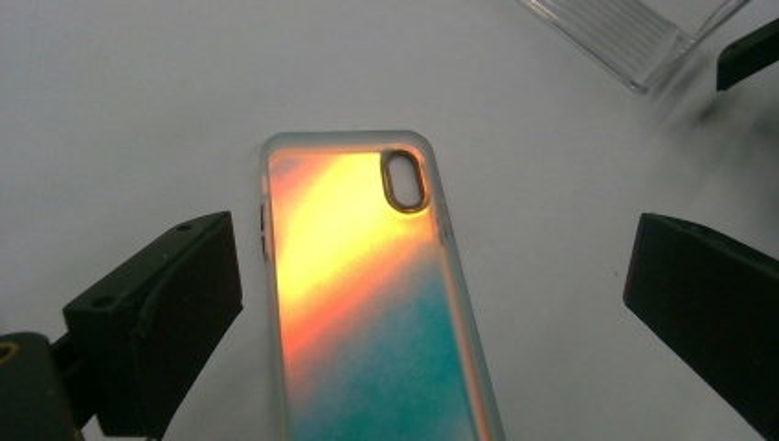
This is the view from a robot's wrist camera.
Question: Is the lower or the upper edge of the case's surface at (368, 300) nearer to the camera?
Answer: the lower edge

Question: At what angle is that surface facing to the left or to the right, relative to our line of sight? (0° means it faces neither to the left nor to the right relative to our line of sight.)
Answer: 10° to the right

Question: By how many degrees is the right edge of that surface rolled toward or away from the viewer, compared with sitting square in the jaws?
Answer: 13° away from the viewer

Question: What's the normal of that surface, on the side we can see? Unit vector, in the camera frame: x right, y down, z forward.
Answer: [0.23, -0.41, -0.88]

